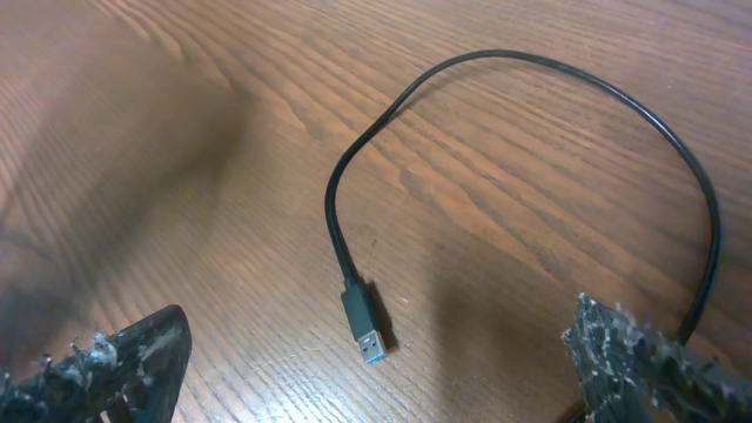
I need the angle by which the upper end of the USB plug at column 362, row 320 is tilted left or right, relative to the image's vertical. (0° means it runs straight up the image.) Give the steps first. Ends: upper column 349, row 280; lower column 376, row 361
Result: 18° left
